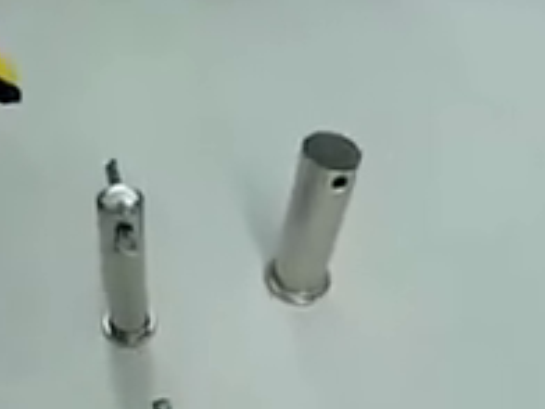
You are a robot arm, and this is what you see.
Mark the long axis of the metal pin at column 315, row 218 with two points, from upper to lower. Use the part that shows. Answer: column 337, row 134 and column 290, row 302
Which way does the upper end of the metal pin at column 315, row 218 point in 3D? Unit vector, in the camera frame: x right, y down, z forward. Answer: [0.15, -0.73, -0.66]
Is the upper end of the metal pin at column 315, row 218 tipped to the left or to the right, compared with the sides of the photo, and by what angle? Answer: Right by 16°
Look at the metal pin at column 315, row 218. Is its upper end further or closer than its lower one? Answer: Closer
